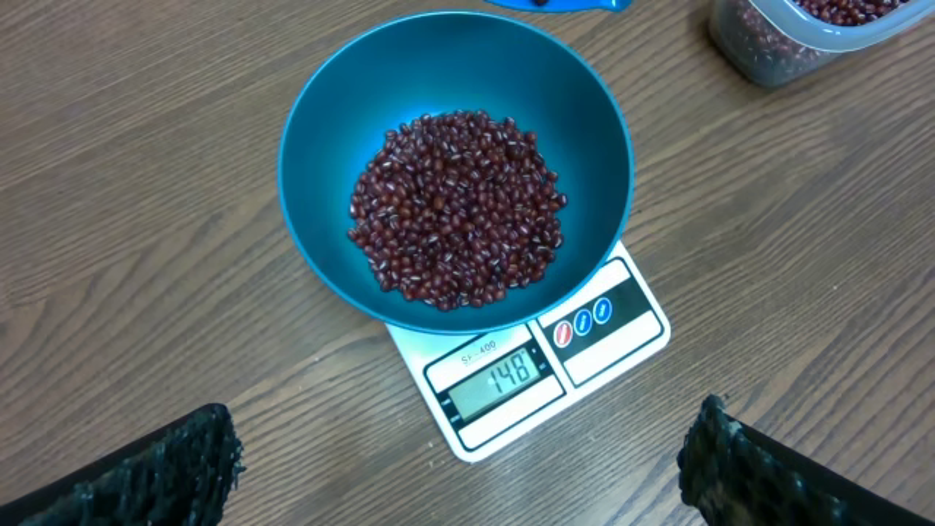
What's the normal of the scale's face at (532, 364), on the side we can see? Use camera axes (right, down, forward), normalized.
[0.07, -0.19, -0.98]
